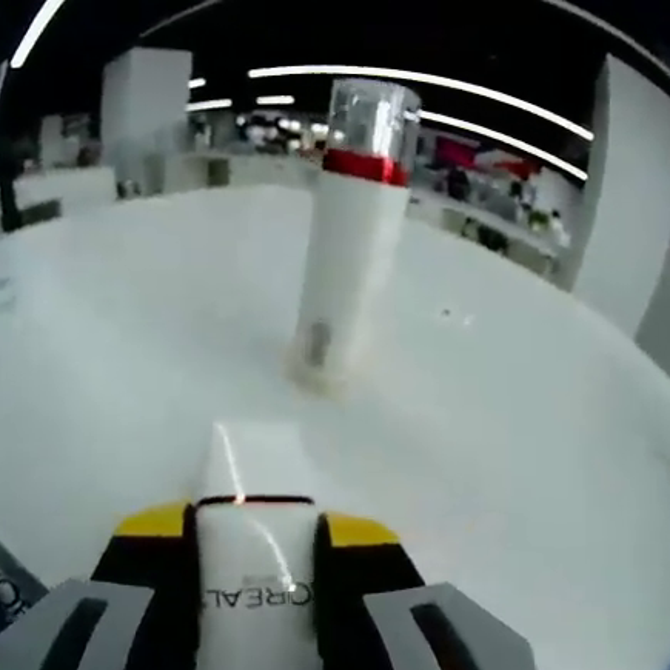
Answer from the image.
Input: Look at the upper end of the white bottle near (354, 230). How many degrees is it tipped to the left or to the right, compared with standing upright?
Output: 1 degree to the left
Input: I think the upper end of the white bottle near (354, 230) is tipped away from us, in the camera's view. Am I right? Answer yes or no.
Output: No
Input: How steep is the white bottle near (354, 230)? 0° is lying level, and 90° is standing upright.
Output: 87 degrees
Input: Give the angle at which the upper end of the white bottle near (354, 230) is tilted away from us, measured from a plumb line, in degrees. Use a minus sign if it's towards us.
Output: 3
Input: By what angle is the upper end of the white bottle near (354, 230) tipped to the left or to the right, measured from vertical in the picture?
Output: 9 degrees to the right
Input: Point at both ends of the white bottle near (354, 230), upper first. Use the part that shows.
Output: (373, 79) and (323, 384)
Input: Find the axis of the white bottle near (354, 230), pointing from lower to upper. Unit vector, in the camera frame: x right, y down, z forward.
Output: [0.19, -0.86, -0.47]
